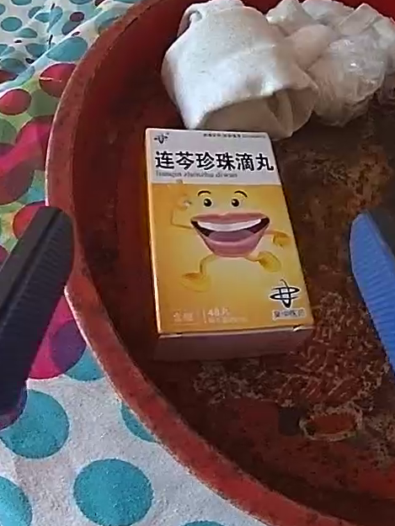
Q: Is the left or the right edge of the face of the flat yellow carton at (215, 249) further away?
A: right
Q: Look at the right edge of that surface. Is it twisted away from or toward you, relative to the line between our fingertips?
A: away
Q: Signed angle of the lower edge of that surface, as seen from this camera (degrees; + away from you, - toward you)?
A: -29
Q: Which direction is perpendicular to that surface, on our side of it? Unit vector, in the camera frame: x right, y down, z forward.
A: x=0.15, y=-0.46, z=-0.87
